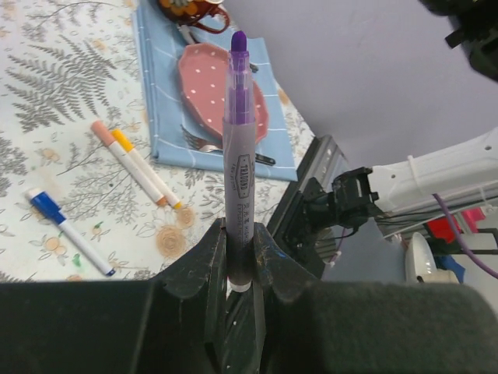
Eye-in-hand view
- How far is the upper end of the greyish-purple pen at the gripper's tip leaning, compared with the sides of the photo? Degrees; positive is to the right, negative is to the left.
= 0
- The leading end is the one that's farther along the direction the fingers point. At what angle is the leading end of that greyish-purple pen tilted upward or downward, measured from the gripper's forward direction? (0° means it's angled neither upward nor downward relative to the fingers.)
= Upward by 72 degrees.
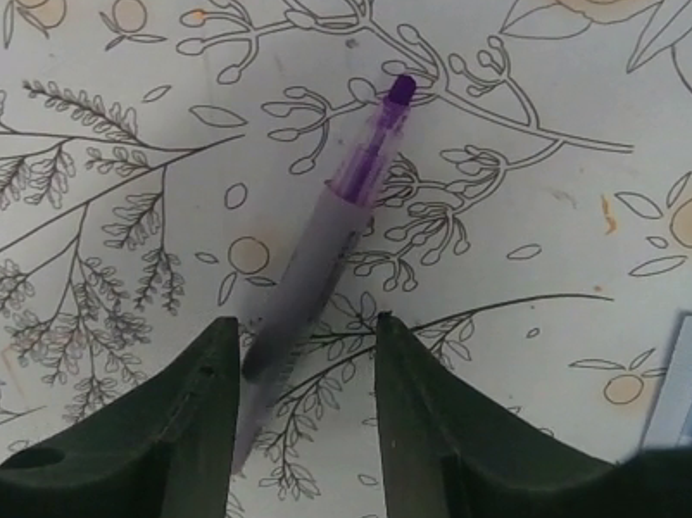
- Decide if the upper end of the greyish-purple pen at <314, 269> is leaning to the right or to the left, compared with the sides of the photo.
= To the right.
